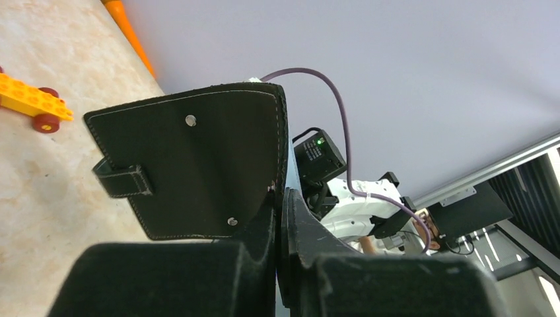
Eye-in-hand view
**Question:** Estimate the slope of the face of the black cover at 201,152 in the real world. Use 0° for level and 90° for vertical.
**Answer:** 77 degrees

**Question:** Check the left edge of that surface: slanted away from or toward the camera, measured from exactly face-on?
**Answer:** away

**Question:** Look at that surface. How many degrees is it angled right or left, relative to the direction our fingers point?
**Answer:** left by 12 degrees

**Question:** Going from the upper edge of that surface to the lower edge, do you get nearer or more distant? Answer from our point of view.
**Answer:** more distant

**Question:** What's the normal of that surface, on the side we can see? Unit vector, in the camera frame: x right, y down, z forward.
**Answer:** x=-0.21, y=0.50, z=-0.84

